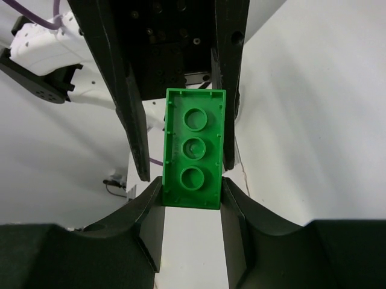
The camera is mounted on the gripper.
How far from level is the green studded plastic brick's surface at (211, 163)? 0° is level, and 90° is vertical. 49°
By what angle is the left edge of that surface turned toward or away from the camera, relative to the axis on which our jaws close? away from the camera by 7°
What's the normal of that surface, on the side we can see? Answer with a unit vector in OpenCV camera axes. [-0.13, -0.12, -0.98]
